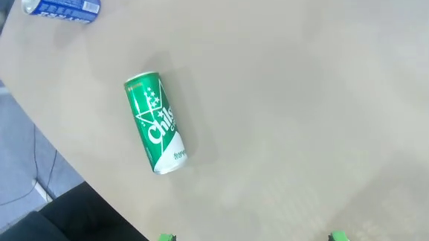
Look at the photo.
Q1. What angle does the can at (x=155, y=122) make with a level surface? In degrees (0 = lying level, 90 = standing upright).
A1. 1°

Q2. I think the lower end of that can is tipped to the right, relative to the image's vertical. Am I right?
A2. yes

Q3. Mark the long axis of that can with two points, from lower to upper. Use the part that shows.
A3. (x=170, y=171) and (x=140, y=73)

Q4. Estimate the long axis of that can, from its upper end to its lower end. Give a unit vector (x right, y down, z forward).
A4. [0.29, 0.96, 0.01]

